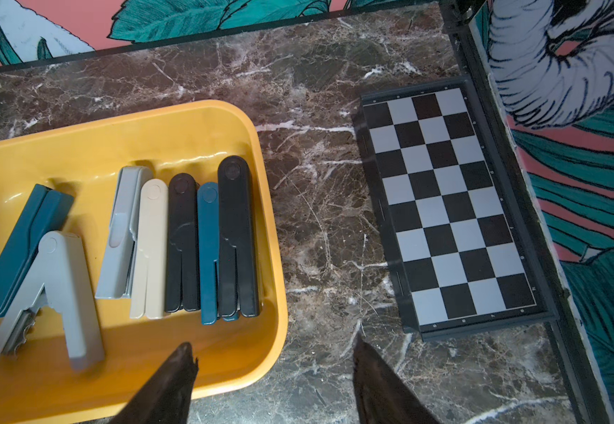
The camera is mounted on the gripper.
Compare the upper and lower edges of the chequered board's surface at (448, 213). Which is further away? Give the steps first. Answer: Normal (right, down, forward): x=0.10, y=-0.23, z=-0.97
Result: upper
